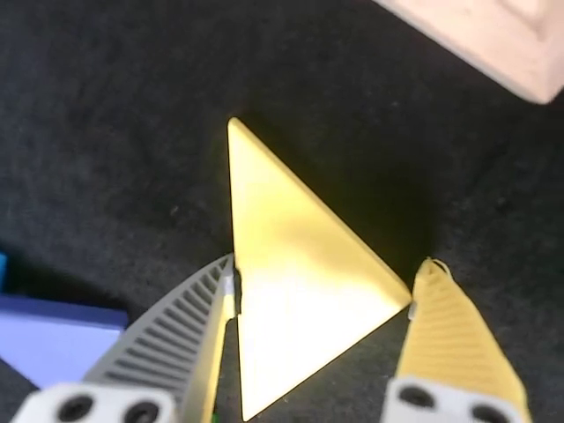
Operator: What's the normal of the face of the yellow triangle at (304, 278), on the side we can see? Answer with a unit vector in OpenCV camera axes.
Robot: [-0.14, 0.36, -0.92]
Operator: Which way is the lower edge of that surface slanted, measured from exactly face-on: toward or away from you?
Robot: Away.
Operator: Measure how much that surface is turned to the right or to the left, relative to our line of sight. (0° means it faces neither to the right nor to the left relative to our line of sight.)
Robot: Left by 6 degrees.
